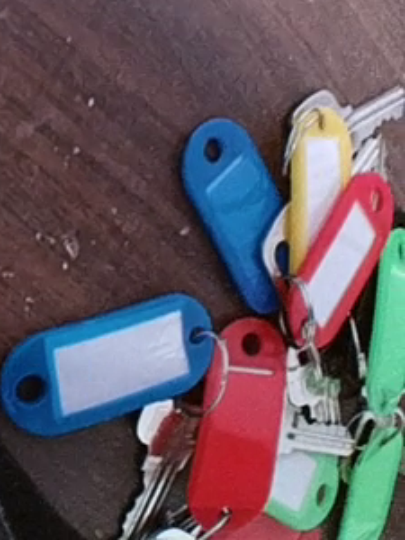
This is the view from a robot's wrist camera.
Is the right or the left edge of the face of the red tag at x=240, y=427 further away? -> the right edge
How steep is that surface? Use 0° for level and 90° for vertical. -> 21°
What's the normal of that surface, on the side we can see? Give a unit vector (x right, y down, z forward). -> [0.48, -0.24, -0.84]
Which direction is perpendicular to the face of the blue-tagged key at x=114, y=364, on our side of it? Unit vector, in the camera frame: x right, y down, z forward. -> [0.53, 0.03, -0.85]
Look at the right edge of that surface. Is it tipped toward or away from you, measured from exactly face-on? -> away from me
